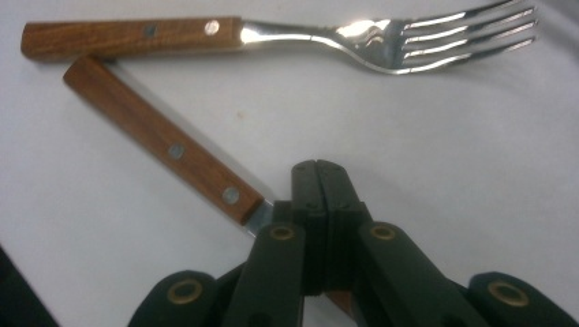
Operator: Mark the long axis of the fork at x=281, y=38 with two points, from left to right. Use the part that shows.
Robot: x=15, y=31 and x=533, y=44
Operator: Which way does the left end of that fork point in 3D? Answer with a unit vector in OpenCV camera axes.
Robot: x=-1.00, y=-0.02, z=0.00
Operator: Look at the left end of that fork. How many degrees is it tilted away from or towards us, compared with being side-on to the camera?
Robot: 3° away from us
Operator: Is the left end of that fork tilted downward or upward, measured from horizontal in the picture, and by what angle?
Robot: 1° upward
